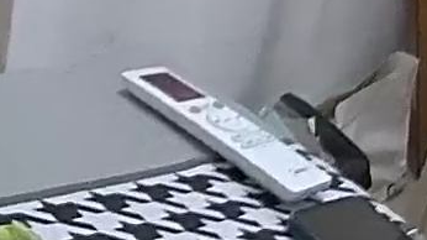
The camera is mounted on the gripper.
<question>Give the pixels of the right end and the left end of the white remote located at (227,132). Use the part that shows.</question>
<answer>(326,198) and (126,69)</answer>
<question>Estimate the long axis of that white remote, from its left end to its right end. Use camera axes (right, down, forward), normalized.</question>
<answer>x=0.72, y=0.44, z=-0.54</answer>
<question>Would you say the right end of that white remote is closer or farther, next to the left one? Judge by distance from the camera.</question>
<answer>closer</answer>
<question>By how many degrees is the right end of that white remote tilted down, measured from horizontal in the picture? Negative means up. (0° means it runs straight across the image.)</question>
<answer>33</answer>
